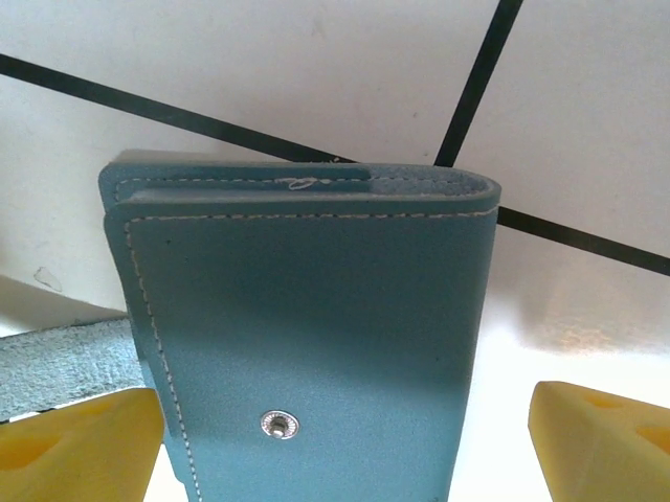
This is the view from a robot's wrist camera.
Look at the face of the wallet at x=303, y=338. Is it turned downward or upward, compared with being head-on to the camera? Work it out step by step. Normal (right, down, forward): x=-0.01, y=0.43, z=-0.90
Result: Downward
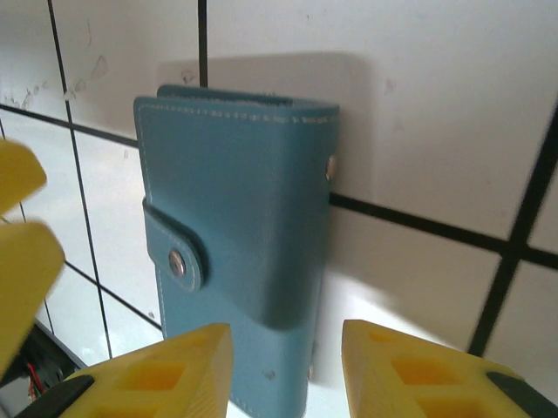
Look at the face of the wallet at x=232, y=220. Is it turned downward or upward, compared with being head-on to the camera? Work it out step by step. Normal (right, down, forward): x=-0.62, y=0.27, z=-0.74
Result: Downward
